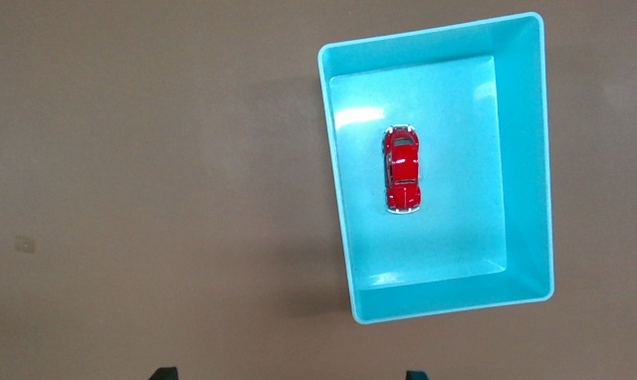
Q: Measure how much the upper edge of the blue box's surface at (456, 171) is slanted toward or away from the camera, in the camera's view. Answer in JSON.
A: {"direction": "none", "degrees": 0}
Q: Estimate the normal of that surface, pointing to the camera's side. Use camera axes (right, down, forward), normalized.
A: (-0.03, 0.04, -1.00)
